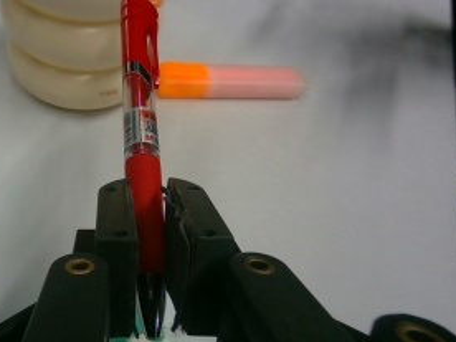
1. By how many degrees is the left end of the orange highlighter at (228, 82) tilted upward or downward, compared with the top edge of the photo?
2° up.
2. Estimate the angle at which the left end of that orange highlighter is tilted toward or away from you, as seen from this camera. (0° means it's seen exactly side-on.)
27° toward.
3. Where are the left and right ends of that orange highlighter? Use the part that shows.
(158, 79) and (305, 85)
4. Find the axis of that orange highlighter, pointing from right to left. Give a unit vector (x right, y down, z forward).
[-0.89, 0.00, -0.46]
